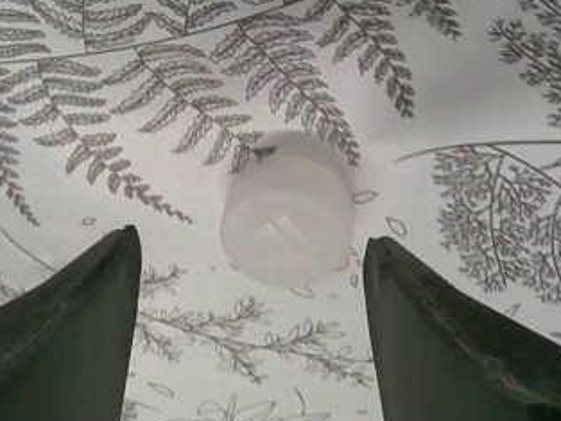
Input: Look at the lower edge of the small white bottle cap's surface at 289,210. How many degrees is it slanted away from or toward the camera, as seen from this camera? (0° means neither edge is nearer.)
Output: 27 degrees away
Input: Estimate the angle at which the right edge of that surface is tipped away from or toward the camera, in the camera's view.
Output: 2 degrees toward
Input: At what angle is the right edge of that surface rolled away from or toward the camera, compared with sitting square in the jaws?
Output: 4 degrees toward
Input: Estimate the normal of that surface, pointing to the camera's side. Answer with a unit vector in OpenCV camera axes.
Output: (-0.04, 0.45, -0.89)
